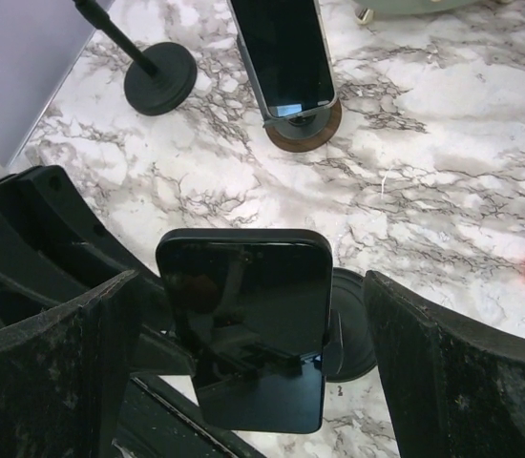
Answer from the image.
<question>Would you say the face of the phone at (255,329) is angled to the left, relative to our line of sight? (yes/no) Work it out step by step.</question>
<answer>Normal (right, down, forward): x=-0.10, y=0.55, z=-0.83
Result: Yes</answer>
